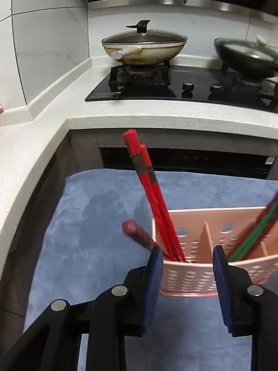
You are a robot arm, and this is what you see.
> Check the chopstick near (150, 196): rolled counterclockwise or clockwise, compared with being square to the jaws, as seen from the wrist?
counterclockwise
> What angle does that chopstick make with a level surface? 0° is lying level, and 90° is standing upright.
64°
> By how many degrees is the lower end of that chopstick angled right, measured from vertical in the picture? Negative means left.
19
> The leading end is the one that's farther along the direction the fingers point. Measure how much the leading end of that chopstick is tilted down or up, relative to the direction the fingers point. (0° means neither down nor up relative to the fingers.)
down by 73°
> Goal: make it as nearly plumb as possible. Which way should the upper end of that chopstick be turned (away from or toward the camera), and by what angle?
turn it toward the camera by 21°
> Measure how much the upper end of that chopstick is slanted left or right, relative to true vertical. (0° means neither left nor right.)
left by 16°
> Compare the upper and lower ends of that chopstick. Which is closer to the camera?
the upper end
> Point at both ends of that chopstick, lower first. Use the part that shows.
(174, 262) and (128, 130)
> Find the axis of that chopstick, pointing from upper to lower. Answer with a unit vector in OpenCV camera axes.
x=0.31, y=0.85, z=0.42
